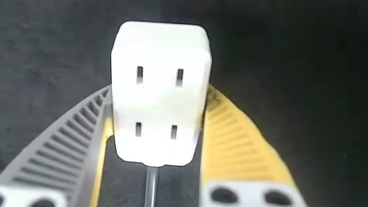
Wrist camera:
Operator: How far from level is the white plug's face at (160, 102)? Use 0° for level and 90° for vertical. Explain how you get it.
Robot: Normal (right, down, forward): (0.00, 0.64, -0.77)
Up: (-0.07, 0.40, -0.91)
Result: 16 degrees
